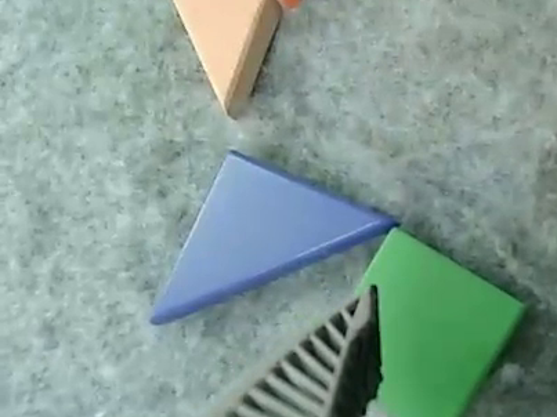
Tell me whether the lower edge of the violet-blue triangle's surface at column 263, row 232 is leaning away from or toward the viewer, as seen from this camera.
Toward the viewer
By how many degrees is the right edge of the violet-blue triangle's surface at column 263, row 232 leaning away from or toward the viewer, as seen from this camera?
Toward the viewer by 31°
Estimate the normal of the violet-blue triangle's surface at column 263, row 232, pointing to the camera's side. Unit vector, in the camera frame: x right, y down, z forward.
[-0.49, -0.19, -0.85]
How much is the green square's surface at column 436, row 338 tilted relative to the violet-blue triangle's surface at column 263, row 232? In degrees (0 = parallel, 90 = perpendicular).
3°
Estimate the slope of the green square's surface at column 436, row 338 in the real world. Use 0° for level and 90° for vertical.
2°
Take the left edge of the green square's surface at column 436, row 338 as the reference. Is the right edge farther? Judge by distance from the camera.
No
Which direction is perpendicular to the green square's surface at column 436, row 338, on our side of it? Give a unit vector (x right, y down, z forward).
[-0.47, -0.15, -0.87]
